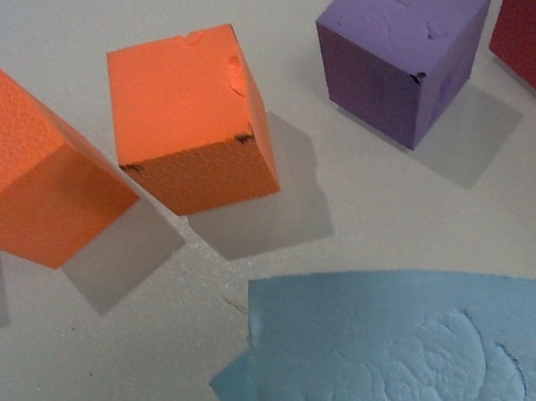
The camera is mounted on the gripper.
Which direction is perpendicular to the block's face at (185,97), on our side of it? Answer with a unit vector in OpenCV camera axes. [-0.21, -0.41, -0.89]
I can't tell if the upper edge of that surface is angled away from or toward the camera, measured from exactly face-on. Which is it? away from the camera
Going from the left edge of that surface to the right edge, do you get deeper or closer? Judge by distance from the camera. closer
